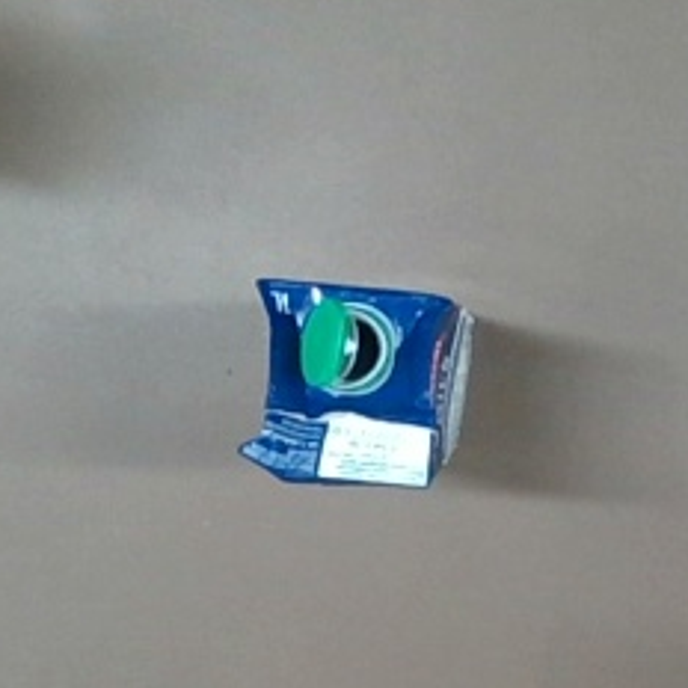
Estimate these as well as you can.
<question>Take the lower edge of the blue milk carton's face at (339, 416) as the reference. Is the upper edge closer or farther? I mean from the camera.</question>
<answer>Farther</answer>
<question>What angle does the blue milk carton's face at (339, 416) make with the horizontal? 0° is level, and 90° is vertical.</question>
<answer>11 degrees</answer>
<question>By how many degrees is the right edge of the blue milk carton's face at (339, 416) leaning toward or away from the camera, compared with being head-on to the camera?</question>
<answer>6 degrees toward the camera</answer>
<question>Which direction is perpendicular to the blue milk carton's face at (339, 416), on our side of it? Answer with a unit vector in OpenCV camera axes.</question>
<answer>[-0.10, -0.20, -0.97]</answer>
